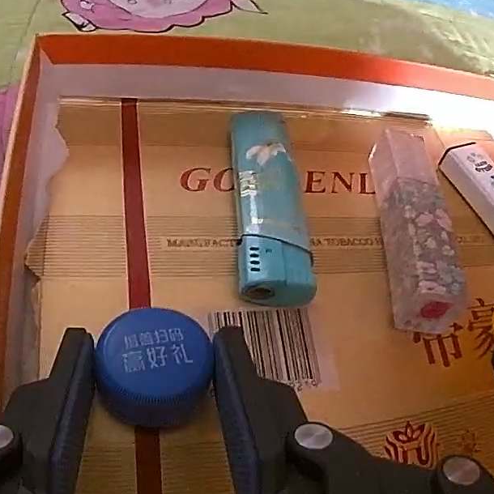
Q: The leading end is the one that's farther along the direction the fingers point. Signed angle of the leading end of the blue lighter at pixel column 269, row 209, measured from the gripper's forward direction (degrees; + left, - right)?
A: -4
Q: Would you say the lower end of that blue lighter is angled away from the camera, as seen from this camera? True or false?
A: False
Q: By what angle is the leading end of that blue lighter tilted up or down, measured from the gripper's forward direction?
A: Up by 34 deg
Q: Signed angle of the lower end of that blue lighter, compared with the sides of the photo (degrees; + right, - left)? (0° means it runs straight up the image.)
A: 7
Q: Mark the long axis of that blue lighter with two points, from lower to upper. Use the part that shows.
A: column 279, row 308 and column 255, row 110
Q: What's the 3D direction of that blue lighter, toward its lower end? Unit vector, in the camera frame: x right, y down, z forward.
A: (0.06, 0.80, -0.59)
